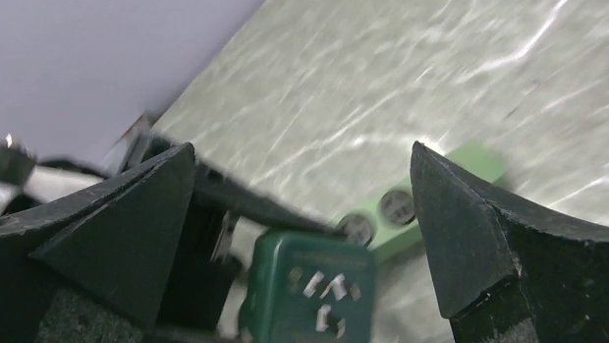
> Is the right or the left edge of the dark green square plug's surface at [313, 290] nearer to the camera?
the left edge
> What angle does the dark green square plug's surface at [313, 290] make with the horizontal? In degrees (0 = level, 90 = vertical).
54°
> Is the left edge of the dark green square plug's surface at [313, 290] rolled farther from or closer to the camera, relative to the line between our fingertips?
closer to the camera
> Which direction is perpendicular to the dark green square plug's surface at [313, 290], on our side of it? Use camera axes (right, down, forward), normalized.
(0.28, -0.08, -0.96)
